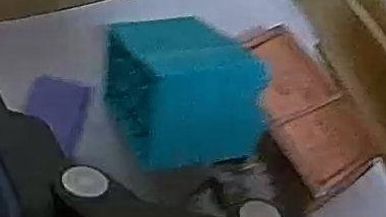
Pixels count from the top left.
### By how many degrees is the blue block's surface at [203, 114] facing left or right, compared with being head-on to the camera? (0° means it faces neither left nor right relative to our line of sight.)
right by 27 deg

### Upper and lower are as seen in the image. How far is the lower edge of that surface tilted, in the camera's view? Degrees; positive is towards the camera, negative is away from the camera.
-26

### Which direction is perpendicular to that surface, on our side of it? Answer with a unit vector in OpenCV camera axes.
(0.40, 0.39, -0.83)

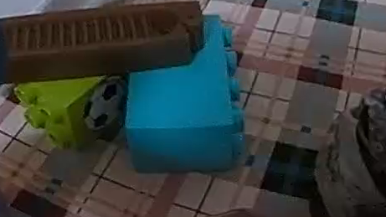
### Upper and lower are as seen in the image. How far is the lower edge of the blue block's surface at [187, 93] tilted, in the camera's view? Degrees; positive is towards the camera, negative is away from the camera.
40

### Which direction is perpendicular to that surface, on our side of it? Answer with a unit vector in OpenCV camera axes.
(0.00, -0.62, -0.78)

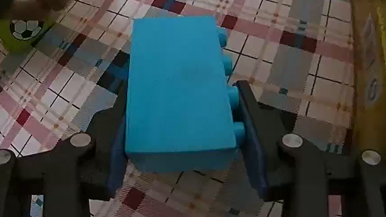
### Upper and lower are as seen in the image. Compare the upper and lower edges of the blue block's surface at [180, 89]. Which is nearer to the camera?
the lower edge

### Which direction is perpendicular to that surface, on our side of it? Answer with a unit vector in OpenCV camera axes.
(0.01, -0.44, -0.90)

